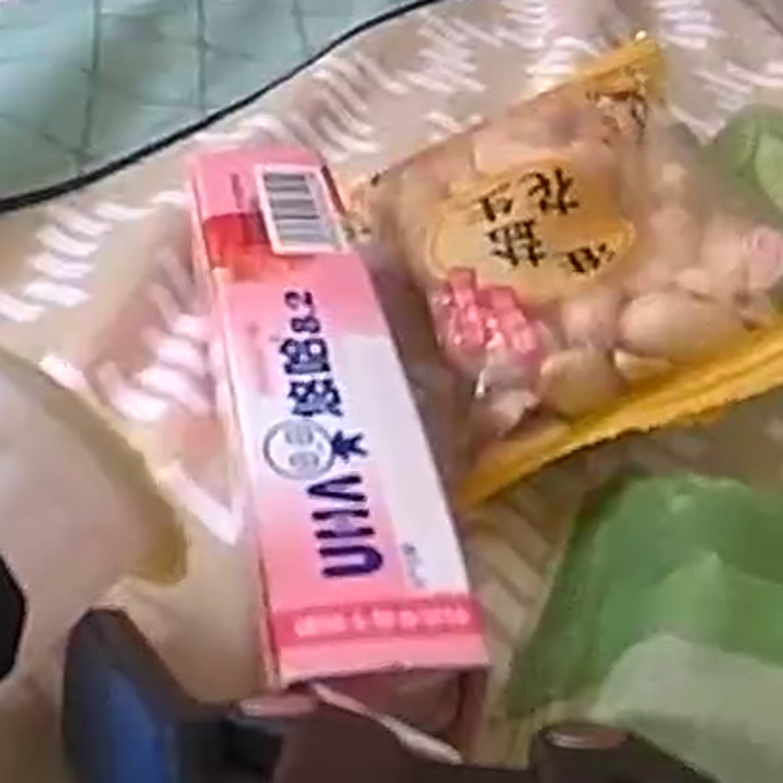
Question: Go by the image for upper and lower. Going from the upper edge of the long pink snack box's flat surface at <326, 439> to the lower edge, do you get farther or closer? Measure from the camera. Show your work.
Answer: Normal (right, down, forward): [0.05, -0.81, -0.58]
Result: Closer.

